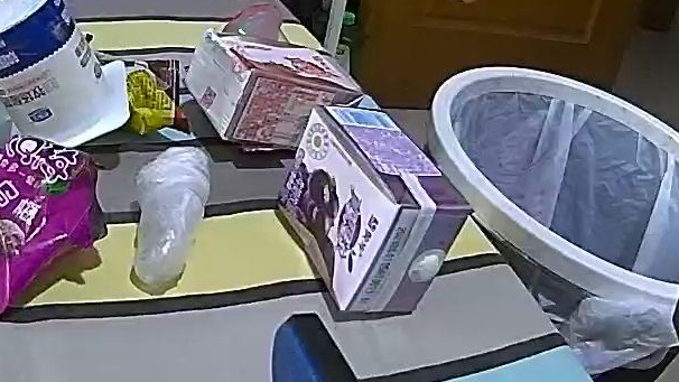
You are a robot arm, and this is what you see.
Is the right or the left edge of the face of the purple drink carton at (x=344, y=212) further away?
The left edge
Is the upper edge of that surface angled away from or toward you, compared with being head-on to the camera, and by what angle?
1 degree away from me
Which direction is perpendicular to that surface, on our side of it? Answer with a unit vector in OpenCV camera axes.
[-0.80, -0.02, -0.60]
